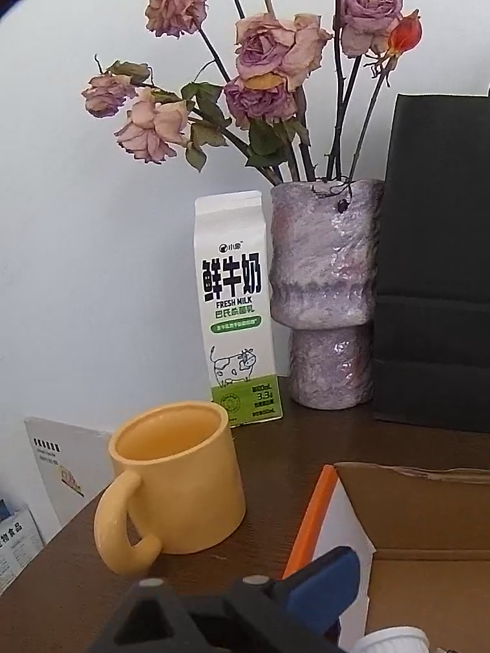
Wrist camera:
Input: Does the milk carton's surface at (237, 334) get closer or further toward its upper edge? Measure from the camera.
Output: closer
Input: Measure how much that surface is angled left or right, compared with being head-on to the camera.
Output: right by 3°
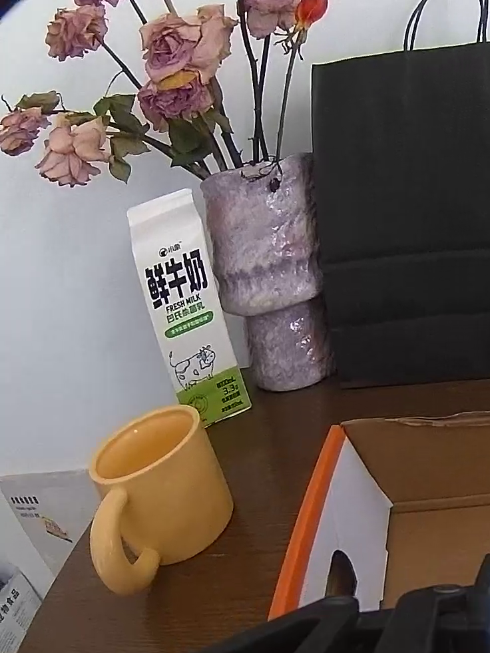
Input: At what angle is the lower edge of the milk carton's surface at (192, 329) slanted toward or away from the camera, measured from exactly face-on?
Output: away from the camera by 11°
